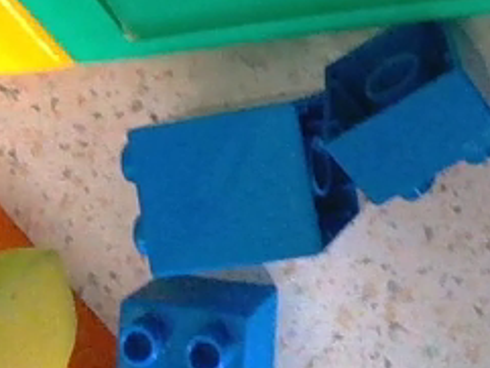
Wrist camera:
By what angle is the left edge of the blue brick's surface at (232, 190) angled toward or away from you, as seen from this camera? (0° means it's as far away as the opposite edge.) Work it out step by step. Normal (right, down, forward): [-0.39, 0.24, -0.89]
Result: away by 24 degrees
